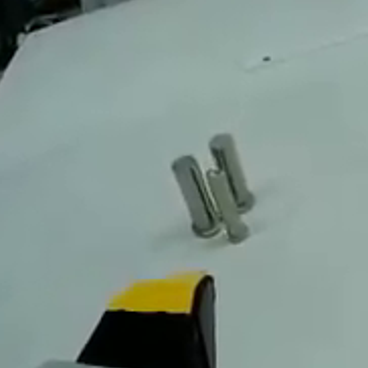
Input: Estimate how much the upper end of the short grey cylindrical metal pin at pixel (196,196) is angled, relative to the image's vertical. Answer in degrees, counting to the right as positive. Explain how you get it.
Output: Ends: upper (181,156); lower (212,236)
Result: -21
